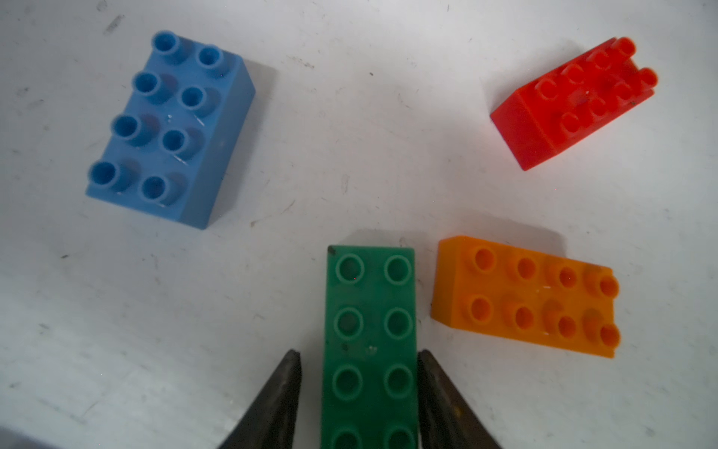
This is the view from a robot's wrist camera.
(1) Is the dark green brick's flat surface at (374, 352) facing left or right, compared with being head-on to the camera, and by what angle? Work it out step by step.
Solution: Normal (right, down, forward): x=0.10, y=-0.17, z=-0.98
Result: 9° right
